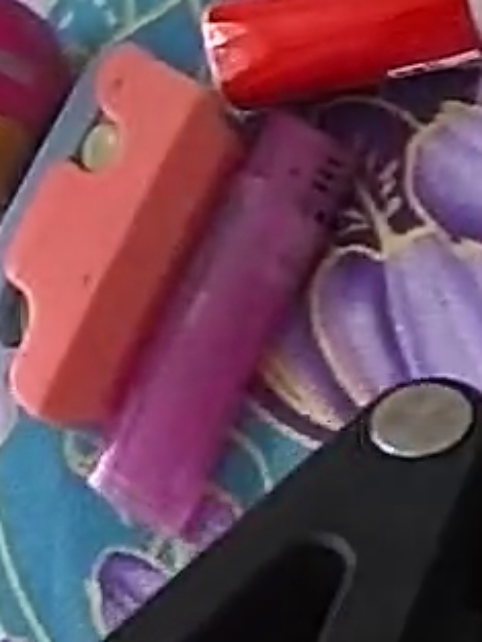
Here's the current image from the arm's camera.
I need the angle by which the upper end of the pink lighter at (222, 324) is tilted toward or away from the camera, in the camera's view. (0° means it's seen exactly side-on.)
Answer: toward by 3 degrees
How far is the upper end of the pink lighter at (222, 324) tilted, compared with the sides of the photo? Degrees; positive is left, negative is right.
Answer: -25
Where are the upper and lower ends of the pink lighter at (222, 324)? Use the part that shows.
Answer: (321, 128) and (134, 522)
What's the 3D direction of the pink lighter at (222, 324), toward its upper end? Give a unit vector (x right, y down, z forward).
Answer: [0.48, -0.88, -0.04]
